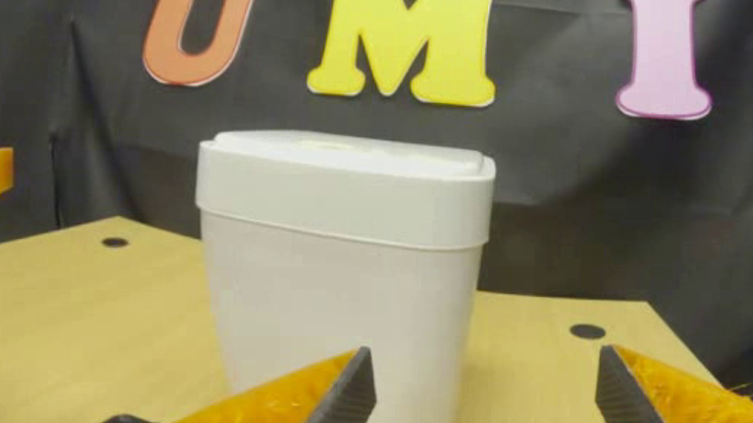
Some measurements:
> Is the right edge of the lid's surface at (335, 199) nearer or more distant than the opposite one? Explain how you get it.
Normal (right, down, forward): [-0.24, 0.25, -0.94]
Result: nearer
